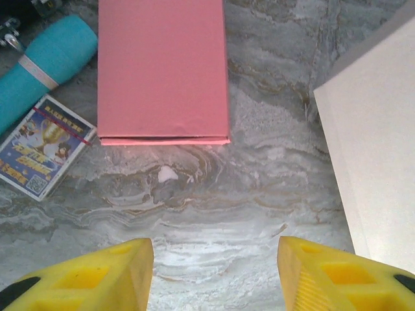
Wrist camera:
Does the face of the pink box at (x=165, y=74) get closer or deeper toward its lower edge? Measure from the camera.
Closer
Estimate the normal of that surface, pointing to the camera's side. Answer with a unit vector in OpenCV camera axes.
[0.19, -0.09, -0.98]
